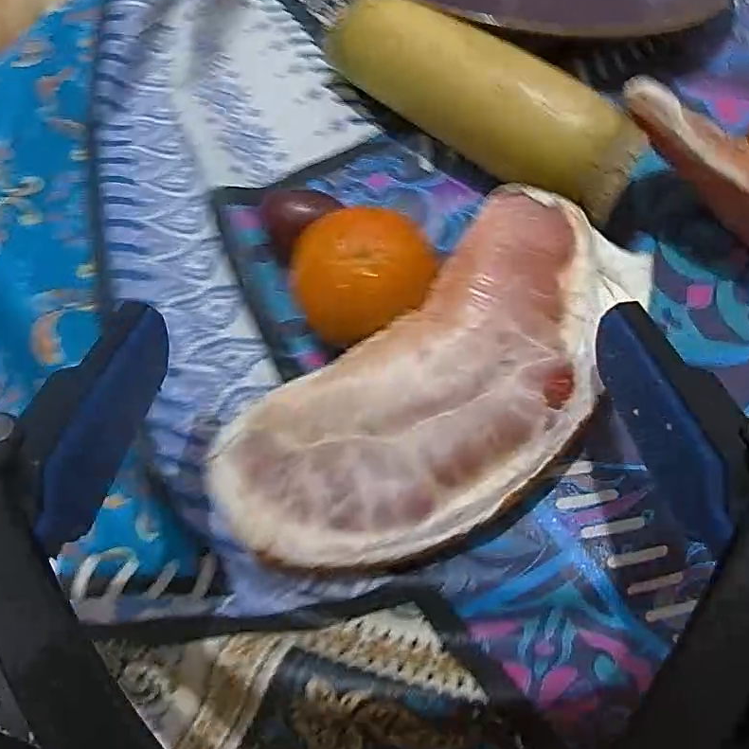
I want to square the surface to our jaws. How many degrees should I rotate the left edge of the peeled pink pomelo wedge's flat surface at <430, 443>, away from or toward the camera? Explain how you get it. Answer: Normal (right, down, forward): x=0.01, y=-0.03, z=-1.00
Line between the fingertips: x=1.00, y=0.00, z=0.00
Result: Turn it away from the camera by 1 degree
